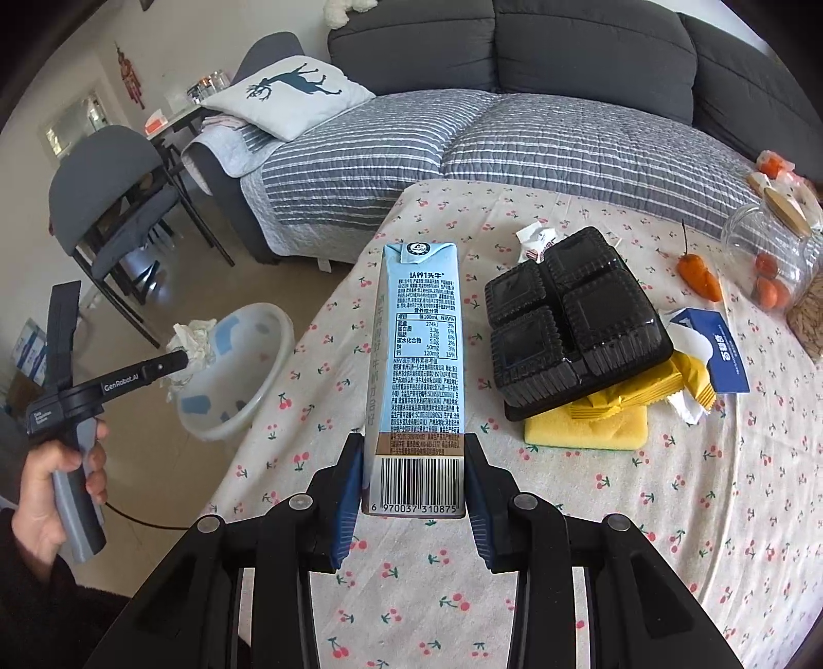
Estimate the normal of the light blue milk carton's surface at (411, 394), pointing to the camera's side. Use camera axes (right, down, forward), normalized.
[-0.03, -0.45, -0.89]
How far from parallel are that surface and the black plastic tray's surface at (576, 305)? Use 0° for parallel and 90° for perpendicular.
44 degrees
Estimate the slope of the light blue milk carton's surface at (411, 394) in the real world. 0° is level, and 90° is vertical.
16 degrees
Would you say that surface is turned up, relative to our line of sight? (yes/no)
yes
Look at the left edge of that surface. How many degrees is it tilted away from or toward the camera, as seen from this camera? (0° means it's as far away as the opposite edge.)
2 degrees away
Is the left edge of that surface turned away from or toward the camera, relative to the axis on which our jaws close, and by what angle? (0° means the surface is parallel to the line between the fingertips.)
2 degrees away
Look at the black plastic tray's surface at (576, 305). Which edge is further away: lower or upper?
upper
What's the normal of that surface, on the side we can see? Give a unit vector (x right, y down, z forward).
[-0.65, -0.58, -0.49]
